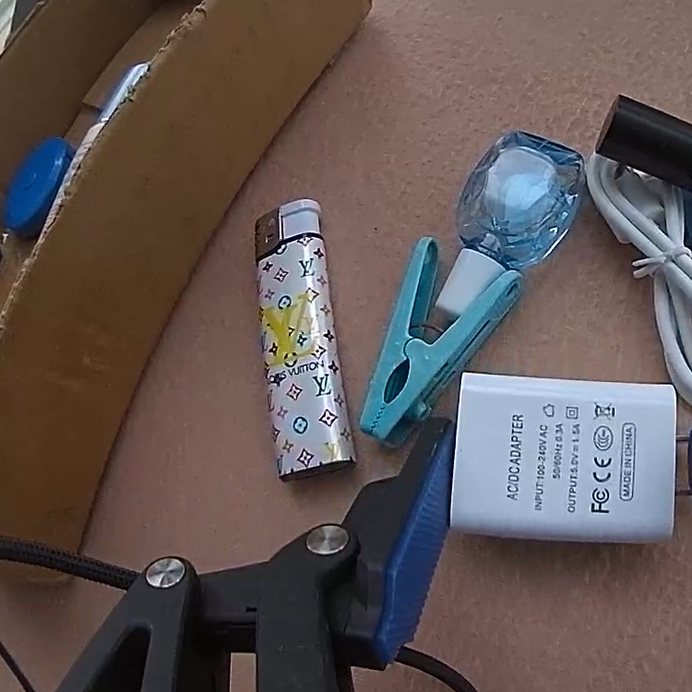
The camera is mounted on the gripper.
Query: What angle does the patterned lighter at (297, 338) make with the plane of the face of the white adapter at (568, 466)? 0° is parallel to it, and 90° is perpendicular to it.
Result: 1°
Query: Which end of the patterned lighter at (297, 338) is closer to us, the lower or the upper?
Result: lower
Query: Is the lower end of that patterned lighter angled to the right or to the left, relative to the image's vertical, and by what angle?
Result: right by 6°
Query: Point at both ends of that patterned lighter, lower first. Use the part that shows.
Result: (317, 475) and (289, 200)
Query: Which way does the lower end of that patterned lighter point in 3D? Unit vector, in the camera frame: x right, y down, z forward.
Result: [0.13, 0.92, -0.38]
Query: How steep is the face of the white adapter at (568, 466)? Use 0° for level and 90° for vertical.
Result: 5°
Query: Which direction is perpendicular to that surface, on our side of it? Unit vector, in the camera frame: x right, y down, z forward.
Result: [-0.33, -0.33, -0.89]
